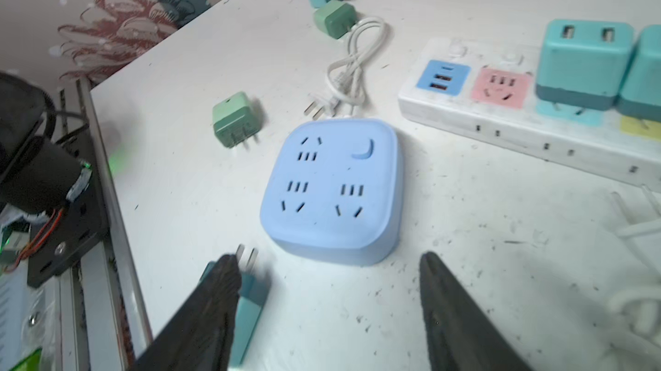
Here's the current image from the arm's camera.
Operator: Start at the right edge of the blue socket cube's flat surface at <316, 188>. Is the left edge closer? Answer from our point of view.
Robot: Nope.
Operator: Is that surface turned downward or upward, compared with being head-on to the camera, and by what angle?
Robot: Up by 31°.
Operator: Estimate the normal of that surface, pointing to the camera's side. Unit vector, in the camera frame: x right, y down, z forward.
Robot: [-0.30, -0.49, -0.82]
